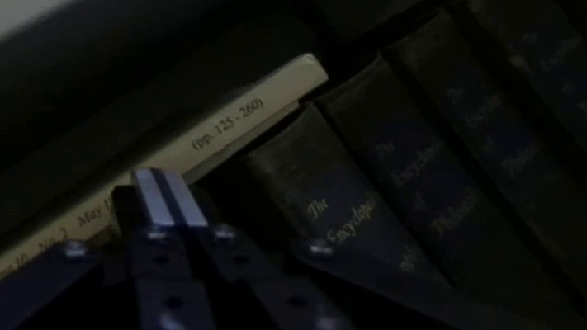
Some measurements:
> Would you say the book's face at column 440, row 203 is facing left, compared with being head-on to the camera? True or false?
false
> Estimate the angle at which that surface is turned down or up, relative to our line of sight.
up by 13°
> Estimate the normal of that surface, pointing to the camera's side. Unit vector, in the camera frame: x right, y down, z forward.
(0.58, -0.20, -0.79)
